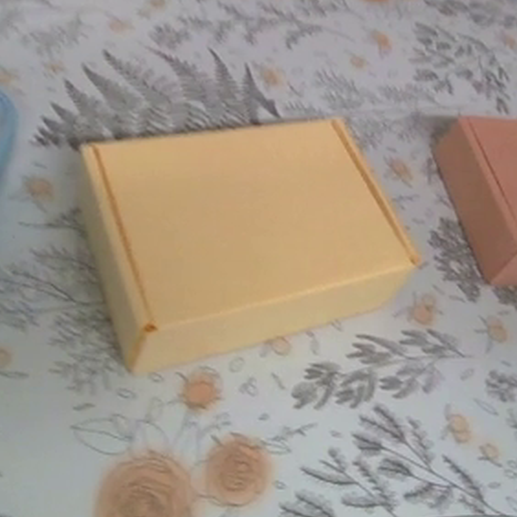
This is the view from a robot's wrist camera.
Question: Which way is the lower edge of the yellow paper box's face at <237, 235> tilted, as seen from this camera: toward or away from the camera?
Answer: Toward

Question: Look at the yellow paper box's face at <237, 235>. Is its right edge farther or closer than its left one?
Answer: Farther

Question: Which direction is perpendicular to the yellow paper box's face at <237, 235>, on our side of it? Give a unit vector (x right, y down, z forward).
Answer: [0.29, -0.49, -0.82]

